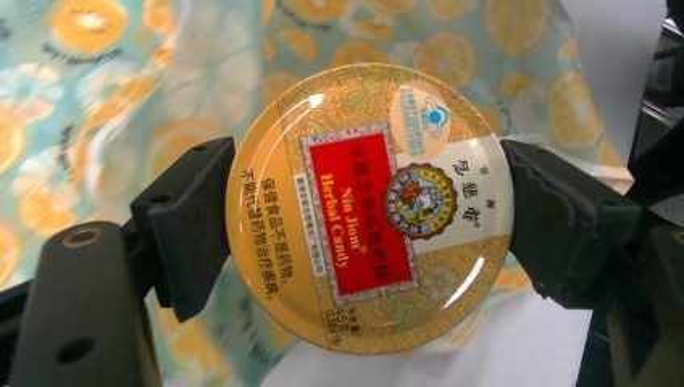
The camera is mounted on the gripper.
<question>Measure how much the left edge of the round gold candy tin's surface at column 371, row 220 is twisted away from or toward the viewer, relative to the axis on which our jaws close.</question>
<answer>toward the viewer by 5 degrees</answer>
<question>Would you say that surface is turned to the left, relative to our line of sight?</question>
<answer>nope</answer>
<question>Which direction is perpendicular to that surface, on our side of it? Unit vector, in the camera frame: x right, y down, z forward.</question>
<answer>[0.08, -0.01, -1.00]</answer>
